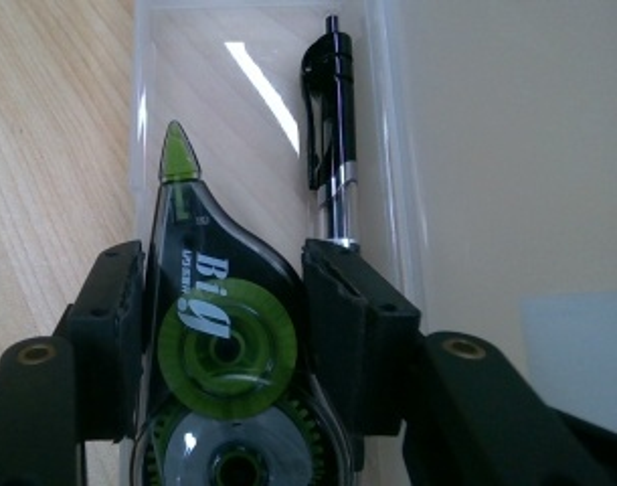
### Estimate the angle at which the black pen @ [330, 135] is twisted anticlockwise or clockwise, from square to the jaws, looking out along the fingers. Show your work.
Ends: upper [324, 16]; lower [335, 244]
Axis, lower to upper (right, down, forward): (-0.04, -0.99, 0.14)
Fingers: (-0.26, -0.31, 0.92)
Result: 0°.

